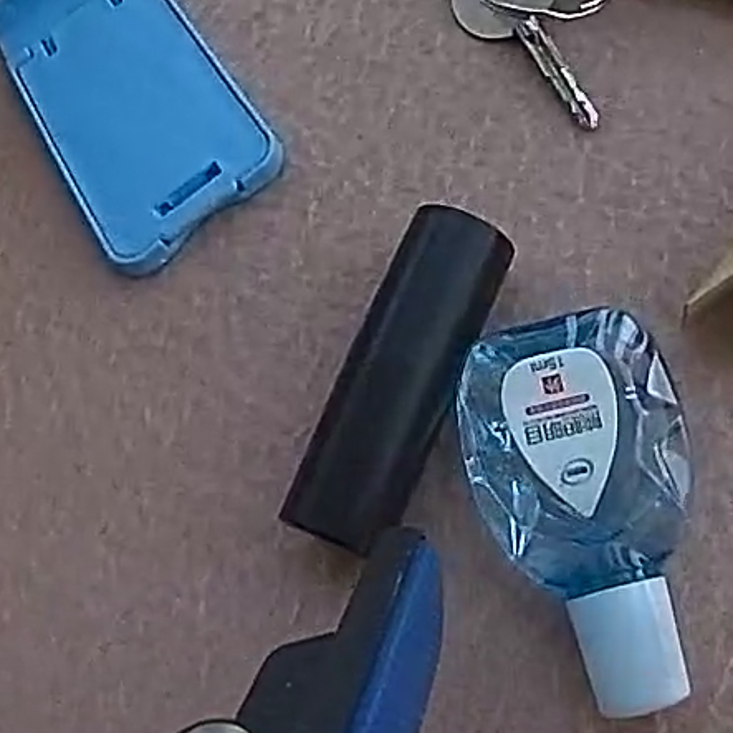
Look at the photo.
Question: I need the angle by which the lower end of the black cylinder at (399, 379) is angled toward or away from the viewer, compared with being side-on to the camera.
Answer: 10 degrees toward

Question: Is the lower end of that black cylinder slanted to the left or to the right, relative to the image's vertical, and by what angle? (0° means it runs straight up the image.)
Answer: 23 degrees left

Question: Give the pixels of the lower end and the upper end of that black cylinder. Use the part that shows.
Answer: (329, 545) and (472, 213)

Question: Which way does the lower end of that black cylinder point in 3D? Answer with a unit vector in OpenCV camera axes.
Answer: x=-0.40, y=0.90, z=-0.17

